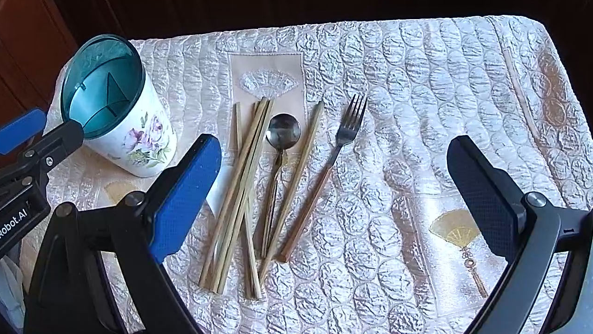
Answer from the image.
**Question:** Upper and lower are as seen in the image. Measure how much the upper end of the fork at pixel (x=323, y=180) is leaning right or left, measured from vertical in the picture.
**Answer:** 27° right

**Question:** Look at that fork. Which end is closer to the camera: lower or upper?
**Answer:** Lower

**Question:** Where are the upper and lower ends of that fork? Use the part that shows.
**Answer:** (x=363, y=95) and (x=279, y=261)

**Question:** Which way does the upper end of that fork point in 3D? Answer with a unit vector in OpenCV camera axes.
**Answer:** (0.46, -0.82, 0.33)

